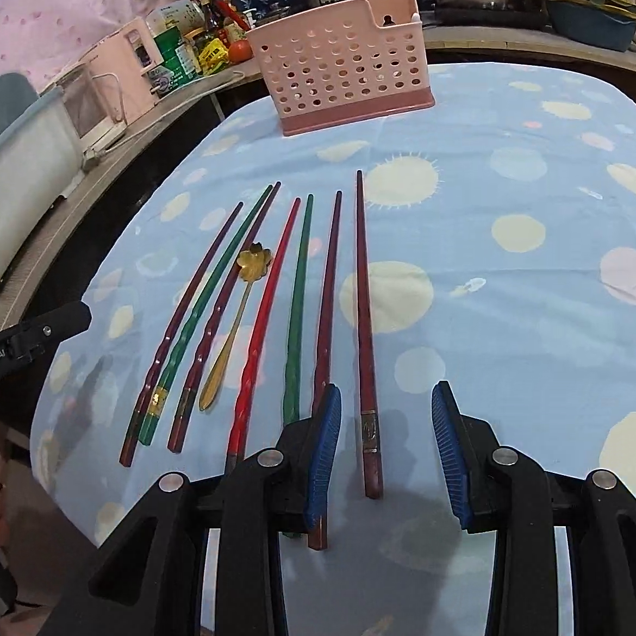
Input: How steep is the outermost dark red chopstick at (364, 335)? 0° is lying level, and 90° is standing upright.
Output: 0 degrees
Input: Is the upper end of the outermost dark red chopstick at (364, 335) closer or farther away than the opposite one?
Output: farther away
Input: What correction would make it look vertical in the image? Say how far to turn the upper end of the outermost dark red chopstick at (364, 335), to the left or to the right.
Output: turn it 3 degrees to the right
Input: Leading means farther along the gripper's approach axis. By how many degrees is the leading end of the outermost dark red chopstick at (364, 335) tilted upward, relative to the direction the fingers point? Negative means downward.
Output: 40
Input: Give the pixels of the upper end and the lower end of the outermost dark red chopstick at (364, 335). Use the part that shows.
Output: (358, 170) and (374, 499)
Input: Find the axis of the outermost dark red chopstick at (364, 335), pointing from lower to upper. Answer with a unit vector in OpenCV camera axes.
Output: [0.04, -0.83, 0.55]
